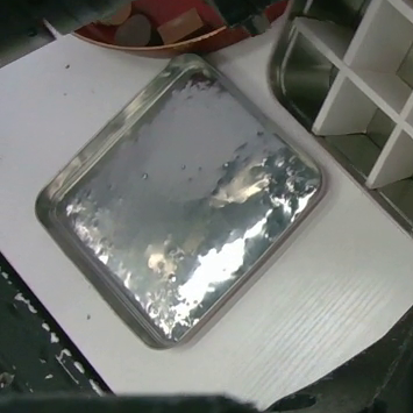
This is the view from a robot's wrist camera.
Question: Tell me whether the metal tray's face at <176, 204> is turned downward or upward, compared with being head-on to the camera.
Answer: up

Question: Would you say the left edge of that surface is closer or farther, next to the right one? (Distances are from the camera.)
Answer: farther

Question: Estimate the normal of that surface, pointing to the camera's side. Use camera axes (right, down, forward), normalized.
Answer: x=-0.57, y=-0.27, z=-0.77

